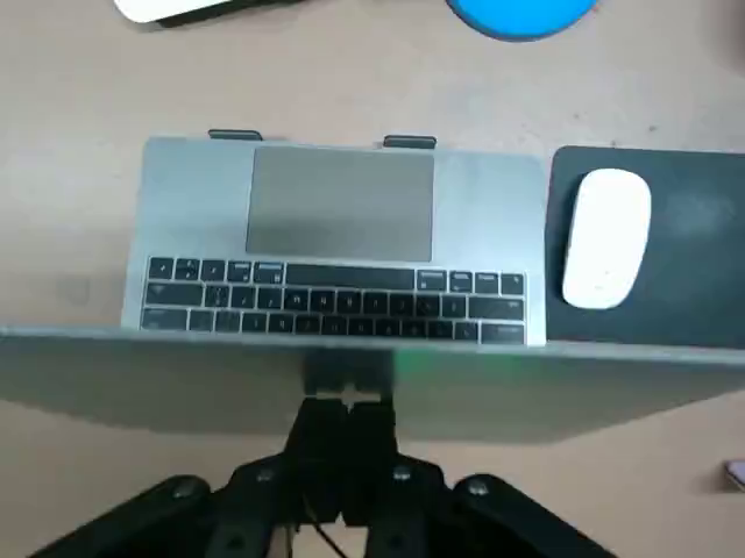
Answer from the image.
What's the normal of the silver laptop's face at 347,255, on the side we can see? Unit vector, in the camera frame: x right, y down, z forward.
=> [0.02, -0.13, -0.99]
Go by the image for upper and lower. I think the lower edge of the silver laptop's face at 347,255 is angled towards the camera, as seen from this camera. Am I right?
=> Yep
